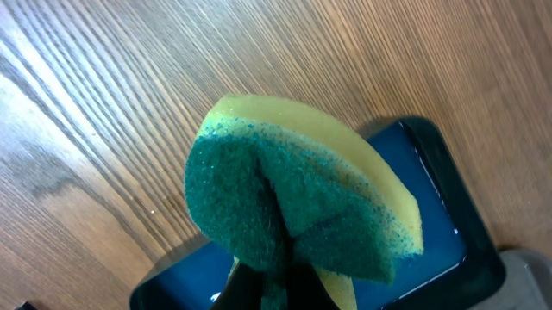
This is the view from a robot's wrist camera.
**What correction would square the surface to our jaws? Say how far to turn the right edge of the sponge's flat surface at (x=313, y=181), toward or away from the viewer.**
turn it 2 degrees away from the viewer

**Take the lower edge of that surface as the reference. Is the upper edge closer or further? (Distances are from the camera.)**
closer

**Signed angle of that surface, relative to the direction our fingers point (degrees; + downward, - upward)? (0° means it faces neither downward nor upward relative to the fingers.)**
-9

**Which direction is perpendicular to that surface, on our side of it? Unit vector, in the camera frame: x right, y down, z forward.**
[-0.04, 0.28, -0.96]

